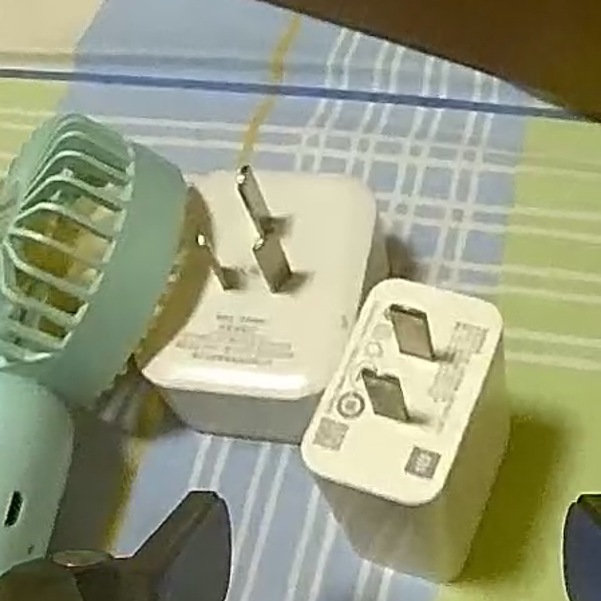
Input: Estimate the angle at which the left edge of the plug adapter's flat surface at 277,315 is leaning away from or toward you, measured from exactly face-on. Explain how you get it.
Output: Normal (right, down, forward): x=-0.16, y=-0.48, z=-0.86
Result: 12° away from me
